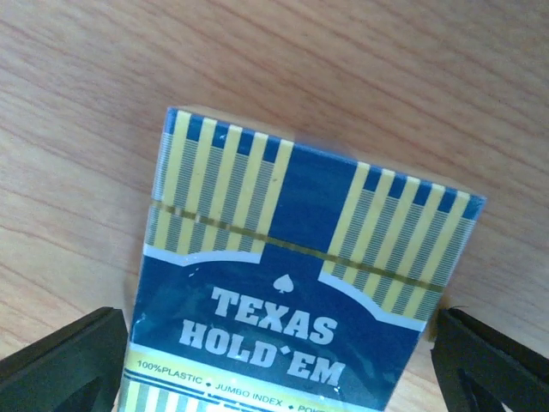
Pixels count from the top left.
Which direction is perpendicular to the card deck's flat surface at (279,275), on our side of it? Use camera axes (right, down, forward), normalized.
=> (-0.07, 0.31, -0.95)
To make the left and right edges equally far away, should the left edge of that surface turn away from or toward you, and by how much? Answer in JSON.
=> {"turn": "toward", "degrees": 4}
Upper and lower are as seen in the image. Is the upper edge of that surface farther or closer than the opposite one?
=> closer
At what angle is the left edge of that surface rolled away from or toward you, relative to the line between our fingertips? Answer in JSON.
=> {"direction": "away", "degrees": 3}
